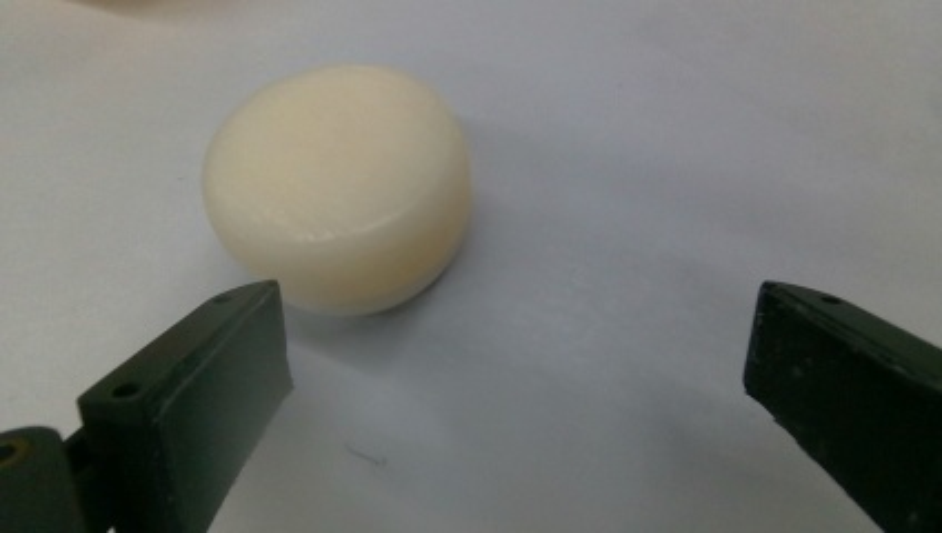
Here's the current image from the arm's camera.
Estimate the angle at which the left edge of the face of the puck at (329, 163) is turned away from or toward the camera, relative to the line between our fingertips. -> Away by 1°.
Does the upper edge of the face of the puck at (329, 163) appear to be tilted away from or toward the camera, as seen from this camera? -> Away.
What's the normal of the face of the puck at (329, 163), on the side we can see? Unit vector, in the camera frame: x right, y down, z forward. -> x=-0.01, y=-0.45, z=-0.89
